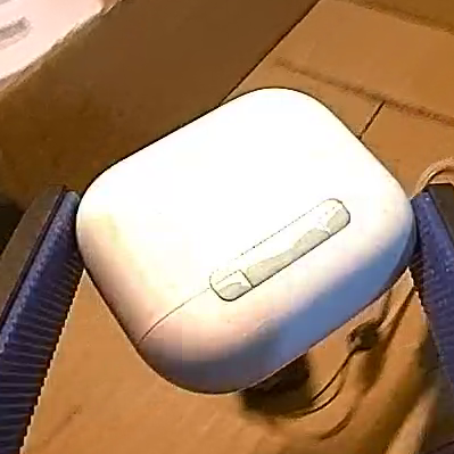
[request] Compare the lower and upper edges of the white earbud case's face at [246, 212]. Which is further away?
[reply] the upper edge
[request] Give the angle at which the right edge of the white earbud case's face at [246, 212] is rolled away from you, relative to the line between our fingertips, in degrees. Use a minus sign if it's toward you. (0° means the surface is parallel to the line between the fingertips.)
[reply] -1
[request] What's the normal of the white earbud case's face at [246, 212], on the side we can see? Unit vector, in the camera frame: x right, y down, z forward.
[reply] (-0.04, -0.47, -0.88)
